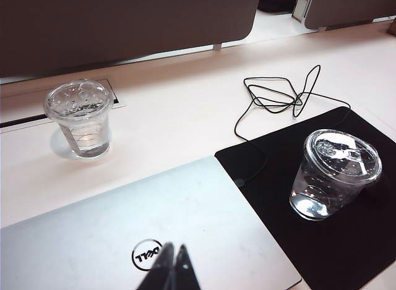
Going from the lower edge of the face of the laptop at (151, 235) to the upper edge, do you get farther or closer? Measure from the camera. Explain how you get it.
Normal (right, down, forward): (0.08, -0.68, -0.72)
Result: Farther.
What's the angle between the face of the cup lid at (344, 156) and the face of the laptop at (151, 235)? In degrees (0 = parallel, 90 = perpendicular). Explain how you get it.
Normal (right, down, forward): (0.06, -0.59, -0.81)
Other normal: (0.08, -0.68, -0.72)
Result: 7 deg.
